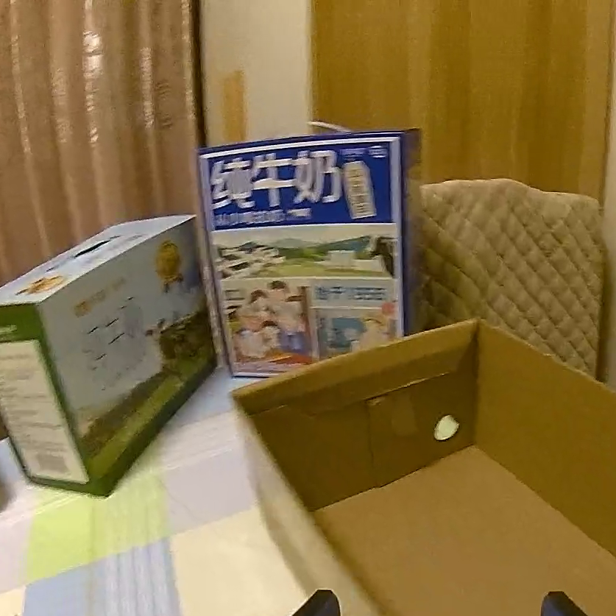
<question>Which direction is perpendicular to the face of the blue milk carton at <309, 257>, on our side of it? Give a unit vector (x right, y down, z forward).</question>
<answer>x=-0.34, y=0.36, z=-0.87</answer>
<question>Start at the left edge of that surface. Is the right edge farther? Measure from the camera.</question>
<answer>No</answer>
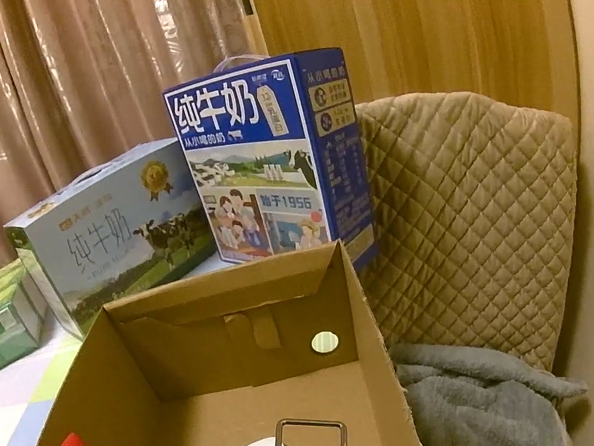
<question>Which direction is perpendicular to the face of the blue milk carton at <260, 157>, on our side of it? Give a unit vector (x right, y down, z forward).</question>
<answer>x=-0.58, y=0.43, z=-0.69</answer>
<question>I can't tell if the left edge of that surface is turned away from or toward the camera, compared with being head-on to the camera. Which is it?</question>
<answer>Away from the camera</answer>
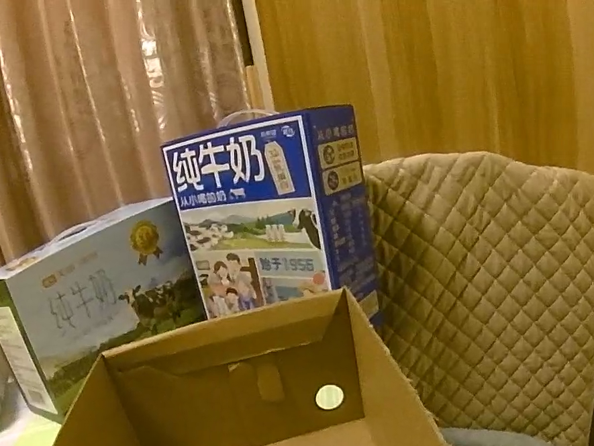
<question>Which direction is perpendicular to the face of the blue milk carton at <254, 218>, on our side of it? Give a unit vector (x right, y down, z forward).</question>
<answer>x=-0.57, y=0.27, z=-0.78</answer>
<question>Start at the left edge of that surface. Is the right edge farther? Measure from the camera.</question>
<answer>No</answer>
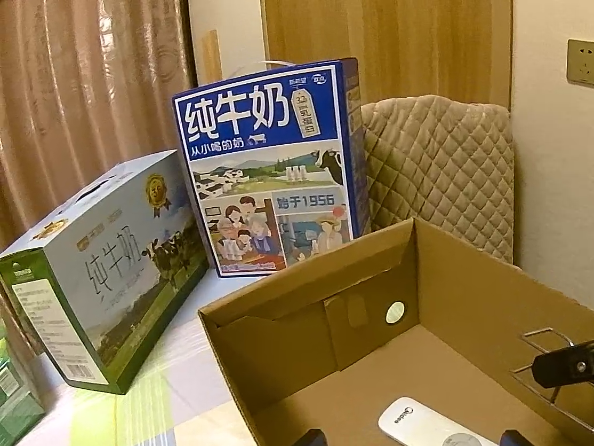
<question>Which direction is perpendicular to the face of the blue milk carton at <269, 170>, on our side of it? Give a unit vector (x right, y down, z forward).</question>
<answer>x=-0.30, y=0.43, z=-0.85</answer>
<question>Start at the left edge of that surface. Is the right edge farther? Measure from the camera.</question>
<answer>No</answer>
